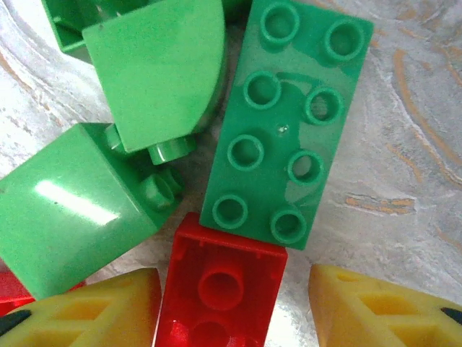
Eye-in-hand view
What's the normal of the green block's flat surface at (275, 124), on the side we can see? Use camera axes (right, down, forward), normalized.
x=0.02, y=0.16, z=-0.99
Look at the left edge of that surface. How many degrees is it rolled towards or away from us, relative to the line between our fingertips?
Towards by 2°.
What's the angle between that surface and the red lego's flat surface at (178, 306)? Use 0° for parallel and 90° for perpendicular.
3°.
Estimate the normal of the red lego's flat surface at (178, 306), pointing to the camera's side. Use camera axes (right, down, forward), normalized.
x=-0.03, y=0.15, z=-0.99
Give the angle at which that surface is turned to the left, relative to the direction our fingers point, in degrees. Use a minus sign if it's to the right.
1
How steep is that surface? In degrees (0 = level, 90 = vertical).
1°.
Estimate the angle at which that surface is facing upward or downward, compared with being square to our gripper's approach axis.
Up by 16°.
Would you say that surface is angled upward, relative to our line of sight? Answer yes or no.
No.
